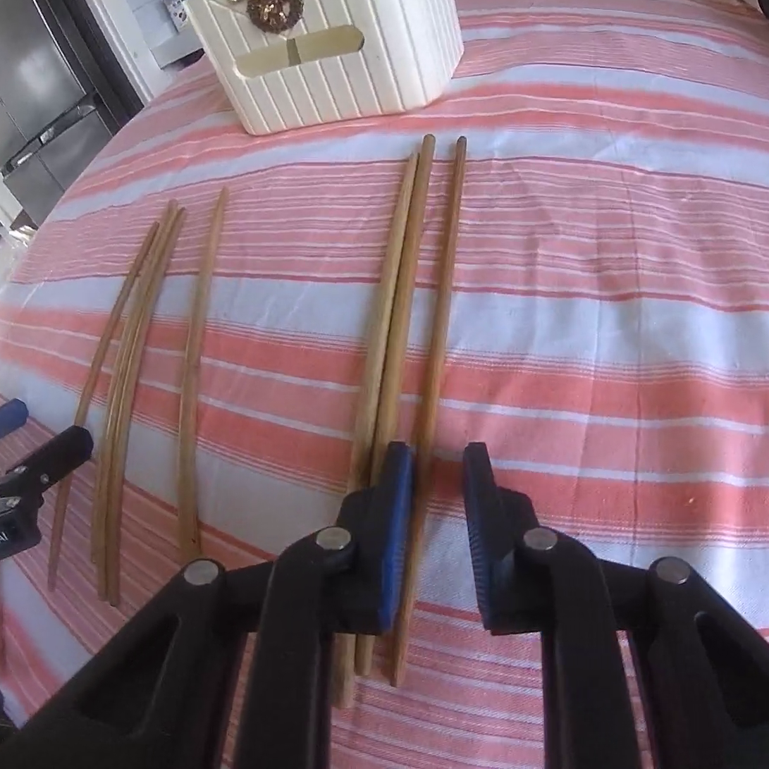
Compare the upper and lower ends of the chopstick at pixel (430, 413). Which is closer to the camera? lower
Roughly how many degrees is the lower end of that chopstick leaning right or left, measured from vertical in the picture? left by 7°
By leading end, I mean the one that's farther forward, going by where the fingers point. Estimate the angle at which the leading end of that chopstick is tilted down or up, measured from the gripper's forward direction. up by 44°
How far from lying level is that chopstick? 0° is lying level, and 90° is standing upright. 0°
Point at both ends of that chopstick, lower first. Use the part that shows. (397, 686) and (462, 136)
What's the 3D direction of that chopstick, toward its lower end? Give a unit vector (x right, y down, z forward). [-0.16, 0.90, -0.40]
